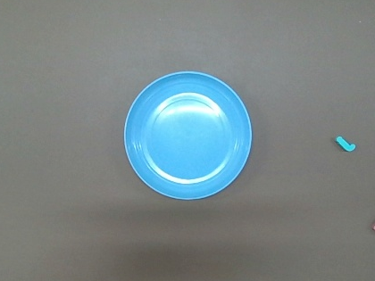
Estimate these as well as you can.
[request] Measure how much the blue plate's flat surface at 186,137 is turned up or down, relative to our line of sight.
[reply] 0 degrees.
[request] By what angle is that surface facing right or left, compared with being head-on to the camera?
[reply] 0 degrees.
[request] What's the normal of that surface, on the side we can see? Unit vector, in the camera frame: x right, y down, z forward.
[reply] x=0.01, y=0.01, z=-1.00
